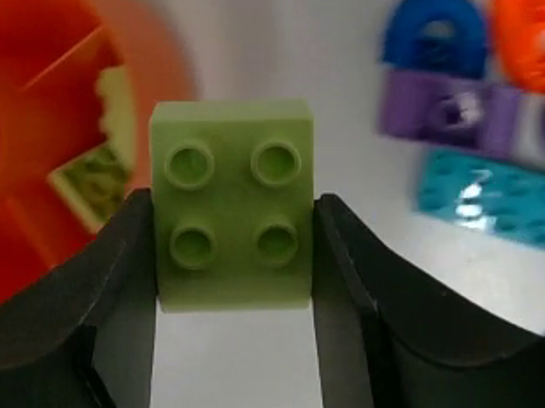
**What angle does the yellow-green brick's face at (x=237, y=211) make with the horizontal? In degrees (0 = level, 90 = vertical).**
17°

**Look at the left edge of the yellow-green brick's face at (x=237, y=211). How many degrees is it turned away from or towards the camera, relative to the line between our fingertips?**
2° towards

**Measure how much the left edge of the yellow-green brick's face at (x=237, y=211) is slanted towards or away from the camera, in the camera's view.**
2° towards

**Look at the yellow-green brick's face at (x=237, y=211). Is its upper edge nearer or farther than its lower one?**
nearer

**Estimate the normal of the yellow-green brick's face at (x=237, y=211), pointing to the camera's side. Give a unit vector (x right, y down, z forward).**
x=0.07, y=0.33, z=-0.94

